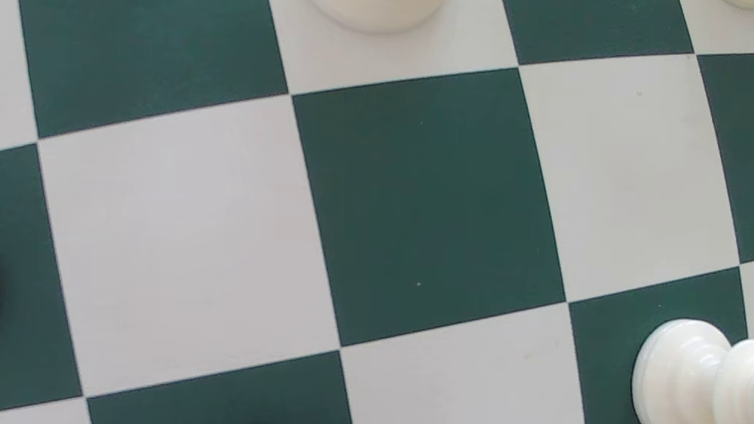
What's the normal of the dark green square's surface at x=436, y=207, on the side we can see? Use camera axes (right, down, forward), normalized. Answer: [0.22, -0.10, -0.97]
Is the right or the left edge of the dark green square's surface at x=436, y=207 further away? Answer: Right.
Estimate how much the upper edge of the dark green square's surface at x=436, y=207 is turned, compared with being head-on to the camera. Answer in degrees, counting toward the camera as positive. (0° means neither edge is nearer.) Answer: -6
